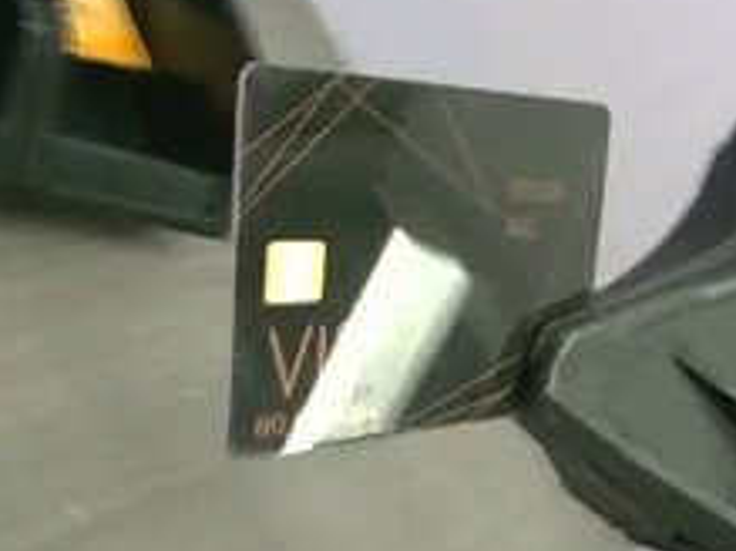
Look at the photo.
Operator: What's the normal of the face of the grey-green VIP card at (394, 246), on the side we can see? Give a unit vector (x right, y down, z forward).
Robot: [0.67, 0.10, -0.74]
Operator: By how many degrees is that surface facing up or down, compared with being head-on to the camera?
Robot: 7° down
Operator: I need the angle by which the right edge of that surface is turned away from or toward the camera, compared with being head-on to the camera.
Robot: 43° away
